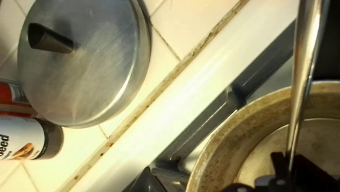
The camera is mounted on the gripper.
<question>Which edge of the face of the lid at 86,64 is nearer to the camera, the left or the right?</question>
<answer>Right</answer>
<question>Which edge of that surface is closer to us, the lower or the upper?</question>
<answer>Lower</answer>
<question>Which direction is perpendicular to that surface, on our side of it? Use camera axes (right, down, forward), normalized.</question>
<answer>[-0.51, -0.12, -0.85]</answer>
